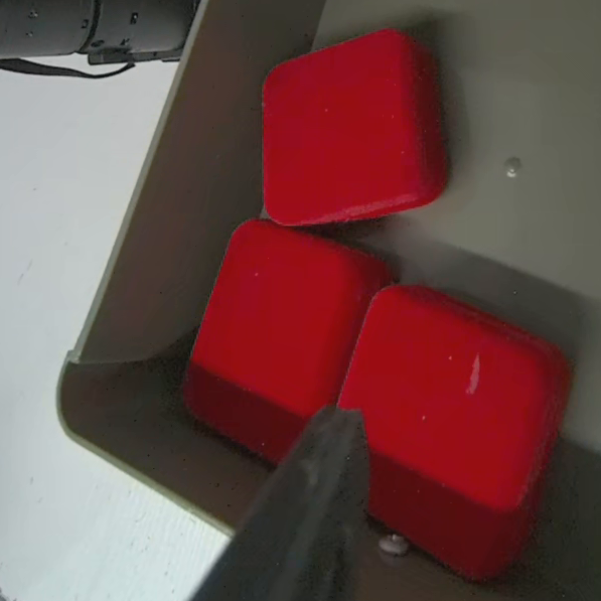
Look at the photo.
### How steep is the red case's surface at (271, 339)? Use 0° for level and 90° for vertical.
4°

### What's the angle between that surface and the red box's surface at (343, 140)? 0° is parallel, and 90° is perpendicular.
6°

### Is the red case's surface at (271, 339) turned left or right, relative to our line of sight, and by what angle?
left by 31°

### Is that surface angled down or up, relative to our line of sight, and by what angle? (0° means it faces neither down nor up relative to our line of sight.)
up by 1°

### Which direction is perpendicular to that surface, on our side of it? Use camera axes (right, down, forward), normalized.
x=-0.49, y=-0.05, z=-0.87

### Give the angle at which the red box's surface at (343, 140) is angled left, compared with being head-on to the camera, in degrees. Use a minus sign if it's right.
25

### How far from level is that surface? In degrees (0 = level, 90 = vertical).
8°

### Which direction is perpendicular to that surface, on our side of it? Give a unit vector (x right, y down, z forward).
x=-0.47, y=0.04, z=-0.88

